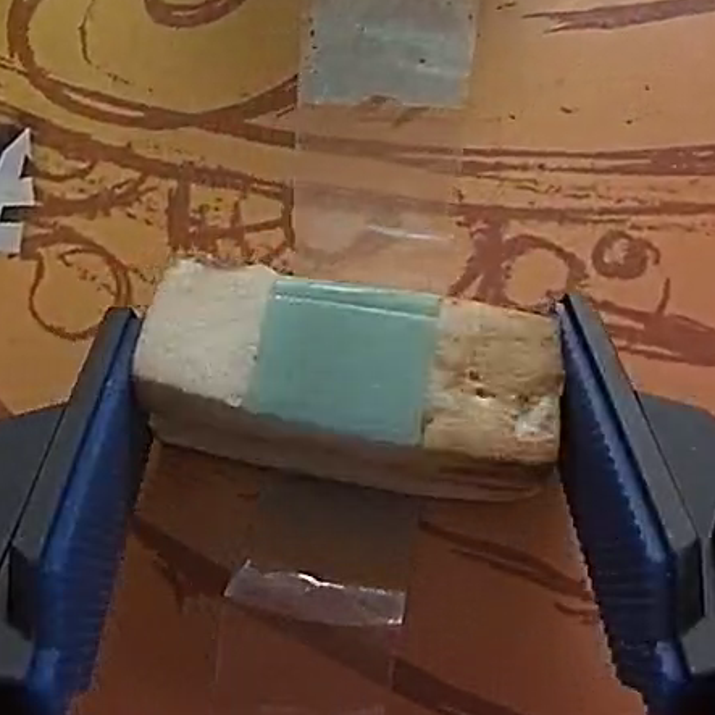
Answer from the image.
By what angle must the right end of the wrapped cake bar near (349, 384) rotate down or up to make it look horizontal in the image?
Turn it 9 deg up.
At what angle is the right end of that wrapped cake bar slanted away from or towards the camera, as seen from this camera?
5 deg towards.
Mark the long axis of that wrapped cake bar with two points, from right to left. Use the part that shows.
(563, 415) and (137, 344)
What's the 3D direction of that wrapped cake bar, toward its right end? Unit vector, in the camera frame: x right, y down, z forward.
x=0.98, y=0.16, z=-0.07
